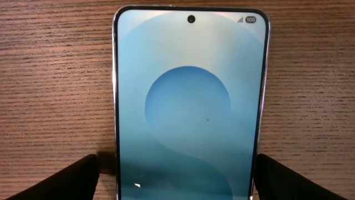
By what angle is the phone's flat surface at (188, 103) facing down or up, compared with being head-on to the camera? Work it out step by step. Normal (right, down, forward): (0.01, 0.14, -0.99)
Result: 9 deg down
